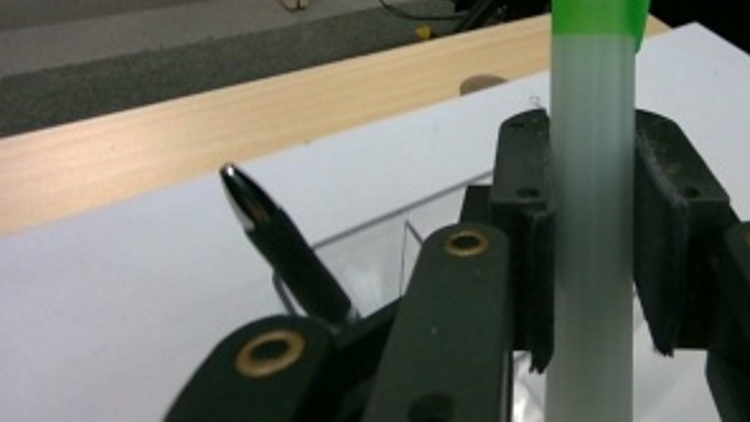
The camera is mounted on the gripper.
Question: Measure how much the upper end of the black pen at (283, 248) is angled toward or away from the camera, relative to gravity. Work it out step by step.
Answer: Ends: upper (222, 166); lower (344, 327)
Axis, lower to upper (right, down, forward): [-0.49, -0.77, -0.41]
Up: [-0.01, -0.66, -0.75]
Result: away from the camera by 27°

